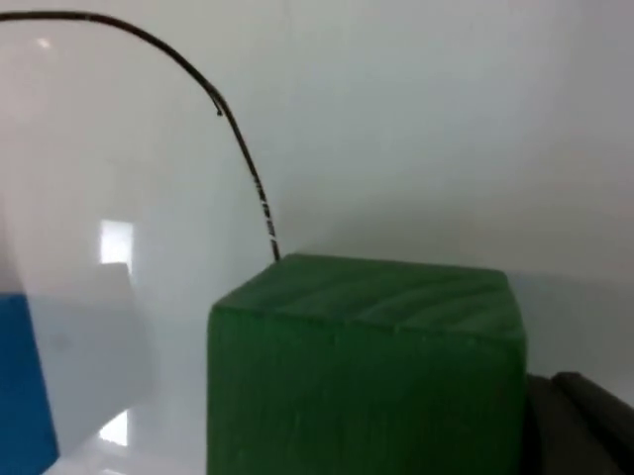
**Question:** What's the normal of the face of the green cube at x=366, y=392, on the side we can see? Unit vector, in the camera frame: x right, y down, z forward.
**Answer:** [-0.26, 0.01, -0.97]

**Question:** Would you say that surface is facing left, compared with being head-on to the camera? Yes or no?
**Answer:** Yes

